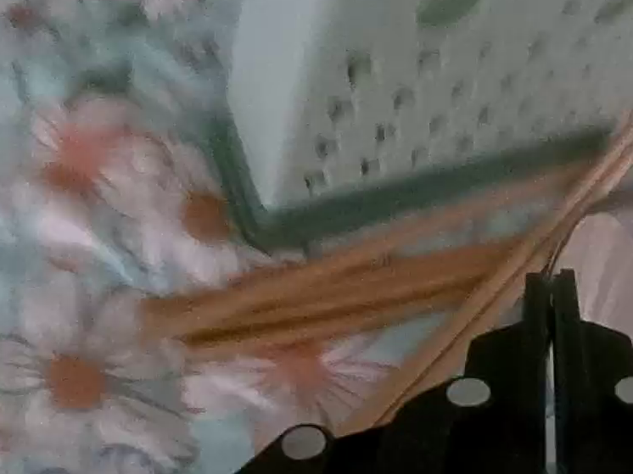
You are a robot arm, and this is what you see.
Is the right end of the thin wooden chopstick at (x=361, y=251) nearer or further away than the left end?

Further away

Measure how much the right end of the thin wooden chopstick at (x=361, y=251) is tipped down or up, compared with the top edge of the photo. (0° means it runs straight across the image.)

Up by 21°

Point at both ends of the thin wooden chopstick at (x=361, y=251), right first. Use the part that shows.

(x=582, y=165) and (x=144, y=333)

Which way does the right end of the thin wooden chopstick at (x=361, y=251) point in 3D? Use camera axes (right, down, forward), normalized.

[0.92, -0.33, 0.24]

